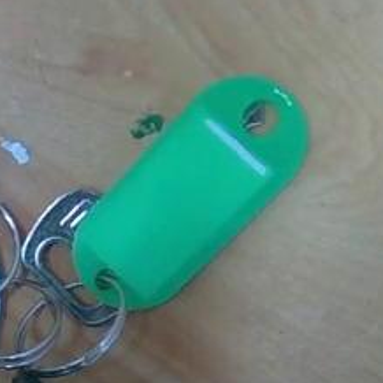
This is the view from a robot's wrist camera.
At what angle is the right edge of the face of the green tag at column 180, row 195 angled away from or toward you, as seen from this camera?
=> 3 degrees away
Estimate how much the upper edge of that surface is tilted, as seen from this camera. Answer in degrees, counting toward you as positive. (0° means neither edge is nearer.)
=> 0
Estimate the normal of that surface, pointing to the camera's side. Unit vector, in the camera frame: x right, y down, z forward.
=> x=0.06, y=-0.01, z=-1.00
